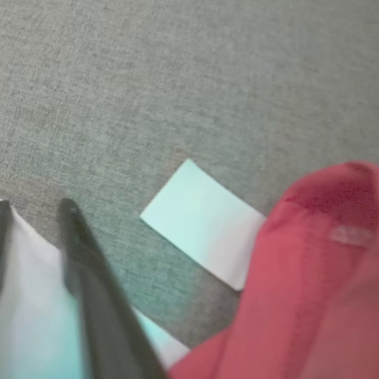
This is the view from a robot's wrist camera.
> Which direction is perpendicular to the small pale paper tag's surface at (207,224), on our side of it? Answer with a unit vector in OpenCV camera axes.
(0.42, -0.34, -0.84)
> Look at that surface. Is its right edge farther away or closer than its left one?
Farther away
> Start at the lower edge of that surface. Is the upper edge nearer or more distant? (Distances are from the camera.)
More distant
